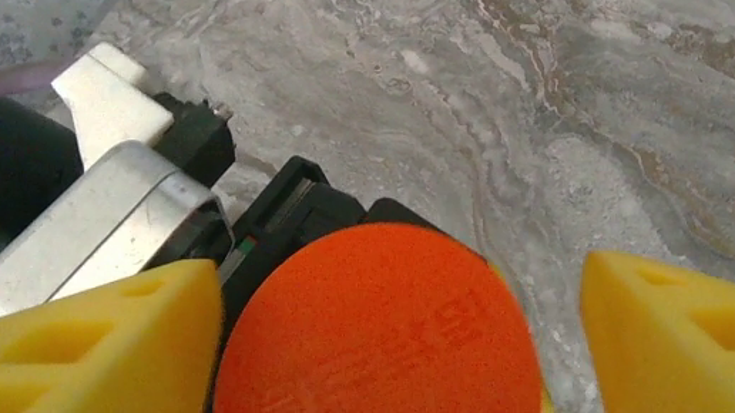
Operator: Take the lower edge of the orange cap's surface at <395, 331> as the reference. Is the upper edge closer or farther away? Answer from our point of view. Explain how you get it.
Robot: Normal (right, down, forward): (-0.10, -0.42, -0.90)
Result: farther away
